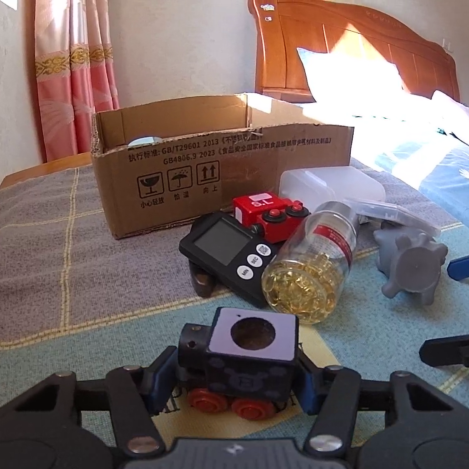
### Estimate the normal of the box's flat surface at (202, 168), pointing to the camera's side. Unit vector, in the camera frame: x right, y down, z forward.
(0.43, 0.52, -0.74)

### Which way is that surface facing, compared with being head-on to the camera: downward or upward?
Down

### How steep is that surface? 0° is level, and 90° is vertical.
89 deg

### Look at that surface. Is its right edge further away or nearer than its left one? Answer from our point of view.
Further away

